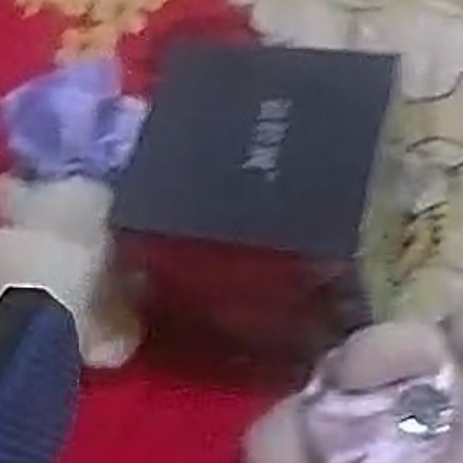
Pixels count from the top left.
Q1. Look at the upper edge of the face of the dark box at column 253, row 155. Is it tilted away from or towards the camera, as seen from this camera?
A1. Away from the camera

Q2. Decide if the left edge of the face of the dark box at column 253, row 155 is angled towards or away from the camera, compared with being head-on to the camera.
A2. Away from the camera

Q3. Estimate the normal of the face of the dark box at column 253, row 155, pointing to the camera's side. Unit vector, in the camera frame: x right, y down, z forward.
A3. x=-0.17, y=-0.55, z=-0.82

